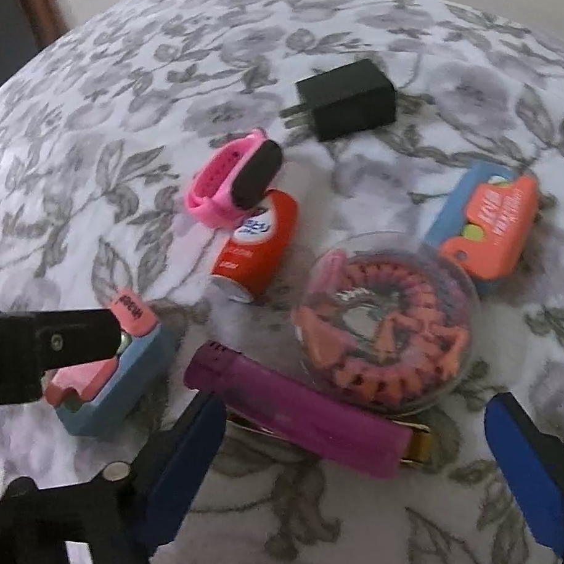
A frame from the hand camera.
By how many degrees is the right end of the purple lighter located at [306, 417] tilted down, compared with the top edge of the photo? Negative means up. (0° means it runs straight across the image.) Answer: 26
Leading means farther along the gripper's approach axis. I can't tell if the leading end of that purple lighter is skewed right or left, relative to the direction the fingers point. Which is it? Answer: Left.
